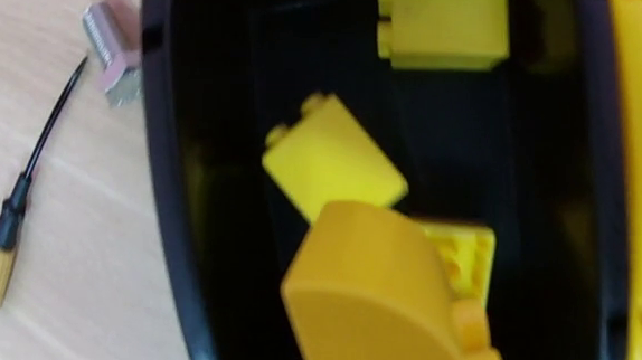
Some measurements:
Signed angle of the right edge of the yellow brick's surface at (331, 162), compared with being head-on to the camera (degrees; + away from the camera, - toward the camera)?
-4
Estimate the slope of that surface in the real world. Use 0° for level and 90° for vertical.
2 degrees
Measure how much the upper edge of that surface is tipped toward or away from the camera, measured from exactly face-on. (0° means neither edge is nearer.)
toward the camera by 4 degrees
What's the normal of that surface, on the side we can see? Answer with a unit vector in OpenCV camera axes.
x=-0.10, y=0.10, z=-0.99
